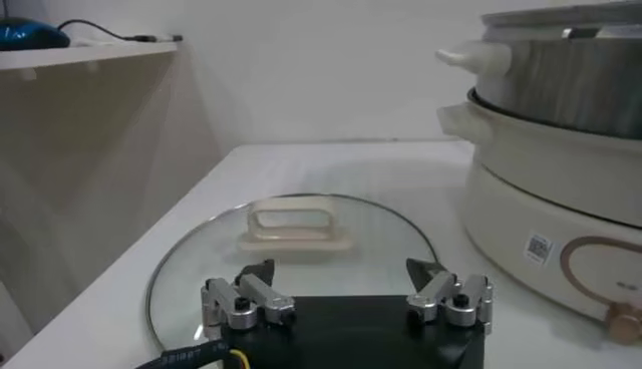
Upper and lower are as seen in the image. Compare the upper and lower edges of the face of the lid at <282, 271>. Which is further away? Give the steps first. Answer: Normal (right, down, forward): [-0.06, -0.89, -0.44]
Result: the upper edge
